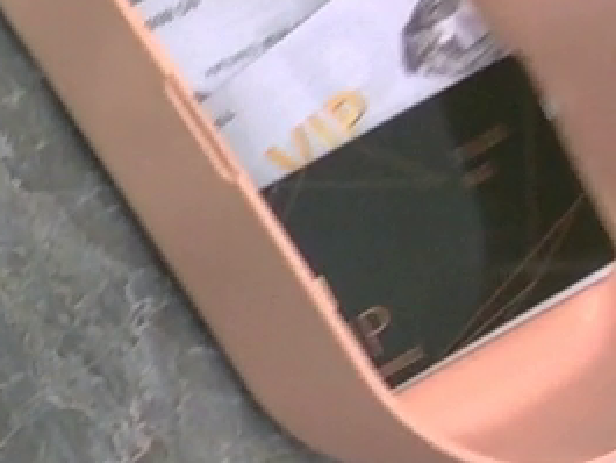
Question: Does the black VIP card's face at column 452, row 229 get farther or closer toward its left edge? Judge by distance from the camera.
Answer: Closer

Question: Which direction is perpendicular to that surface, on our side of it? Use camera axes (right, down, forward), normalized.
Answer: x=0.62, y=-0.15, z=-0.77

